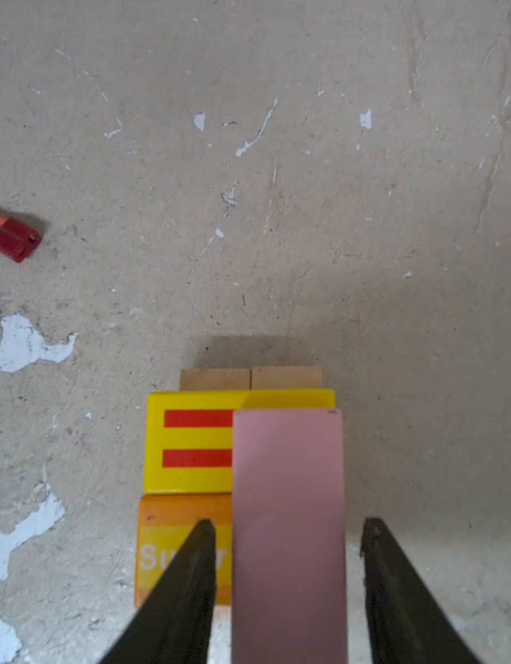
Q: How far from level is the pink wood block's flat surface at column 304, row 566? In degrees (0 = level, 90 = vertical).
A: 3°.
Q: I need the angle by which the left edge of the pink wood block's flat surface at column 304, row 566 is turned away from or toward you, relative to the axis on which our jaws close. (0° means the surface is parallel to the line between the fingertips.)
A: 0°.
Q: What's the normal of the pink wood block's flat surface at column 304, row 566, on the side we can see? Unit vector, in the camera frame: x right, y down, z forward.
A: (-0.07, -0.20, -0.98)
